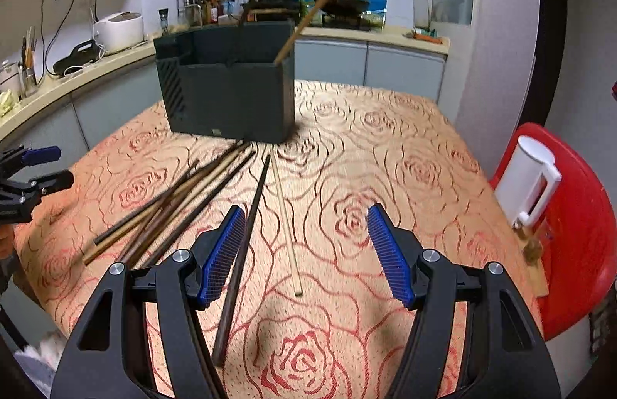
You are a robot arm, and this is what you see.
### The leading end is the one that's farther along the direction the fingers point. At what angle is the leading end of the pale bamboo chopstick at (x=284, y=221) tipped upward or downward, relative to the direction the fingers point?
20° upward

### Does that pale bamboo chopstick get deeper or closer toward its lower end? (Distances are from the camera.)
closer

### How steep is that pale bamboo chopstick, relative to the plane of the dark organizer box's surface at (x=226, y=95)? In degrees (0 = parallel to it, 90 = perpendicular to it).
67°

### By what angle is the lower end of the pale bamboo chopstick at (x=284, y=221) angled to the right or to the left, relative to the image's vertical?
11° to the right

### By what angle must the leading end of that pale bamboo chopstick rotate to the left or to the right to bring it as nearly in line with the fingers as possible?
turn it 12° to the right

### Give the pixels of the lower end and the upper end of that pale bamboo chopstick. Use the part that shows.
(x=300, y=296) and (x=271, y=145)

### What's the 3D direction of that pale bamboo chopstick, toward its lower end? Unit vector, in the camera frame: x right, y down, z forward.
(0.21, 0.71, -0.67)

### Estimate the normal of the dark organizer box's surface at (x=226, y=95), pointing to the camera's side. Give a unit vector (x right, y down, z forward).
(-0.19, 0.71, -0.68)

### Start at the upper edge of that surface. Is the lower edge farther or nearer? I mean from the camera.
farther

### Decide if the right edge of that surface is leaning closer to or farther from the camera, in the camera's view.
closer to the camera

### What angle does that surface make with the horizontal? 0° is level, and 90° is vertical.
88°

